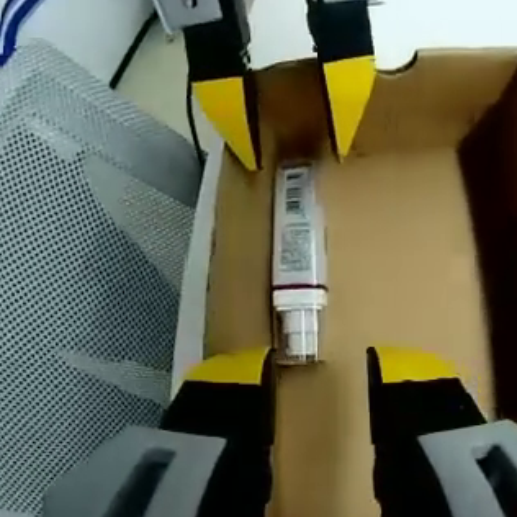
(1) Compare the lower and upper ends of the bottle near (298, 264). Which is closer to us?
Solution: lower
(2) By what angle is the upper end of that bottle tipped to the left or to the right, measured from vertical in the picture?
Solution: left by 2°
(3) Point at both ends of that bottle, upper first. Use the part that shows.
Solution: (296, 164) and (302, 364)
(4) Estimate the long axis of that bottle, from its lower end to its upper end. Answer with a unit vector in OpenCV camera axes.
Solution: x=0.01, y=-0.97, z=0.23
